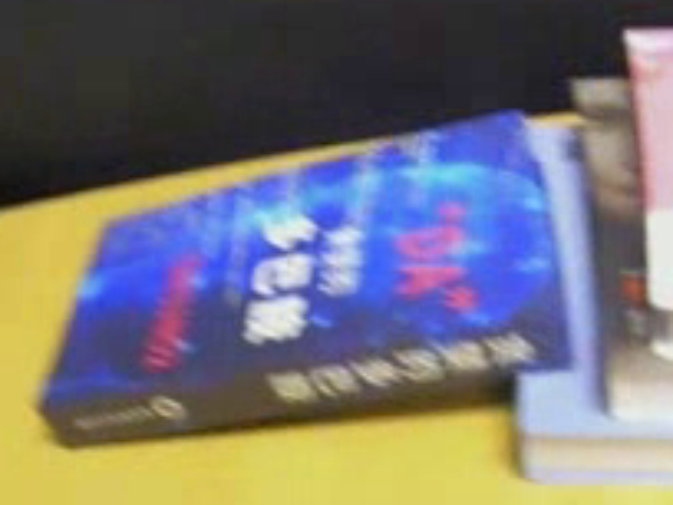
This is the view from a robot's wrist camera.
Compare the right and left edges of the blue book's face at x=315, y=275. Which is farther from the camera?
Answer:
left
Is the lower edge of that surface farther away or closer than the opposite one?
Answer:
closer
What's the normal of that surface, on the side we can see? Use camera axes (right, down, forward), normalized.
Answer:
(-0.37, -0.75, -0.55)
